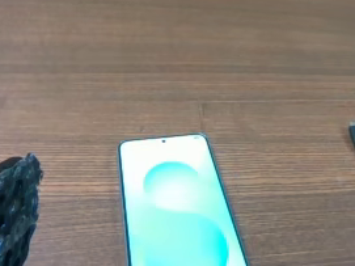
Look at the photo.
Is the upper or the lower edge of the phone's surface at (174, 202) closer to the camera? The lower edge.
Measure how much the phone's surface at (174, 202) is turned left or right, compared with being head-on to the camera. Right by 7°.
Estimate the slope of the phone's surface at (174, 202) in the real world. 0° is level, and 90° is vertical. 1°.
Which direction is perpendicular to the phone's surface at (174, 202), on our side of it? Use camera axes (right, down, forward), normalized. [0.10, -0.71, -0.70]
